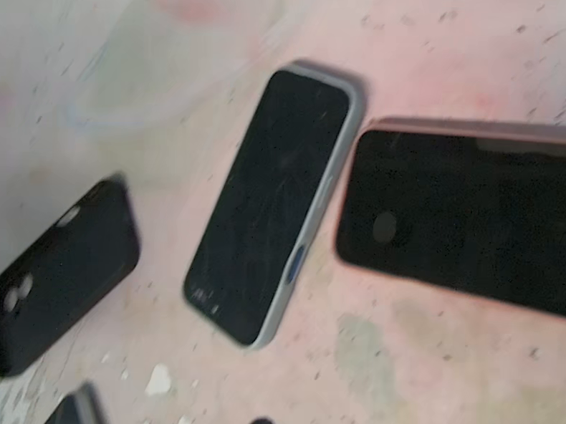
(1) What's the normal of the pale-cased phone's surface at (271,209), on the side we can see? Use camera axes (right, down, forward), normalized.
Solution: x=-0.66, y=-0.17, z=-0.73
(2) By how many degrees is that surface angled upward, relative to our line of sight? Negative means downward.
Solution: 14
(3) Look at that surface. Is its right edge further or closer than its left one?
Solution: Closer
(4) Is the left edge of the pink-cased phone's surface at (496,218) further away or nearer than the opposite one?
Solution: Further away
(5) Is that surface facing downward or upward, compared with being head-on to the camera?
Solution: Up
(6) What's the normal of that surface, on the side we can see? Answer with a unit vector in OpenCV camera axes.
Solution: x=-0.66, y=-0.18, z=-0.73
